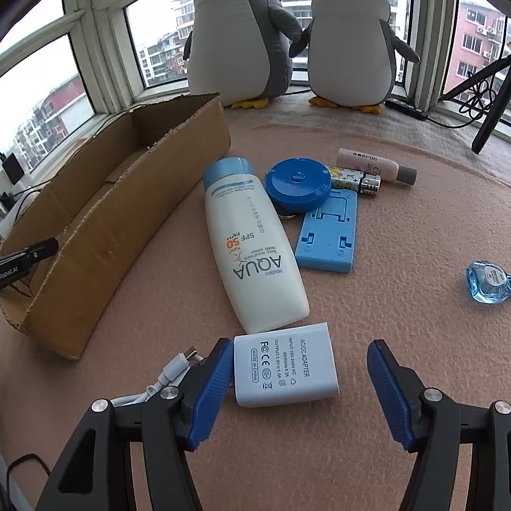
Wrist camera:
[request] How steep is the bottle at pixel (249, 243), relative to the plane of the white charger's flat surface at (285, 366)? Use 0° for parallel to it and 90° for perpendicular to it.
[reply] 7°
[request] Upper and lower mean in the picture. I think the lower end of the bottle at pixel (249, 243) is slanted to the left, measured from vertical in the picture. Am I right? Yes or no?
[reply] No
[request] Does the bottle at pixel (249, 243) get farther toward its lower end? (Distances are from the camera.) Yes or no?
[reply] No
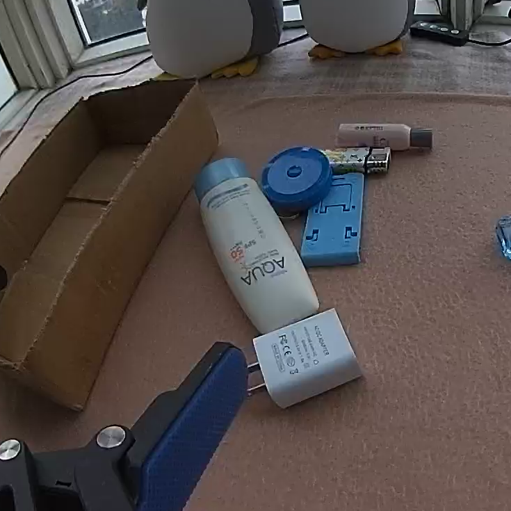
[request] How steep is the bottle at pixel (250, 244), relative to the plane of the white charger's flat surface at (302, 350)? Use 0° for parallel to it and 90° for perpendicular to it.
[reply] 4°
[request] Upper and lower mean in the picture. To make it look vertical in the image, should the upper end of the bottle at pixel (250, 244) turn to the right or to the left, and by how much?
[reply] Turn it right by 24°
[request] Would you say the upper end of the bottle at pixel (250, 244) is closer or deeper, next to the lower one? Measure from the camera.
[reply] Deeper
